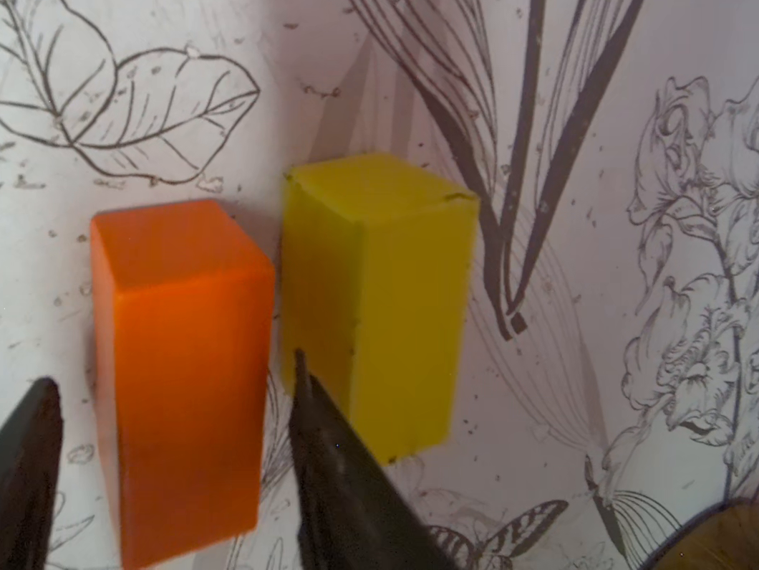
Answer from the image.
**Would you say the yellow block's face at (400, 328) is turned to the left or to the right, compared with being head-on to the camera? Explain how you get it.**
Normal (right, down, forward): (0.60, 0.47, -0.64)
Result: to the right

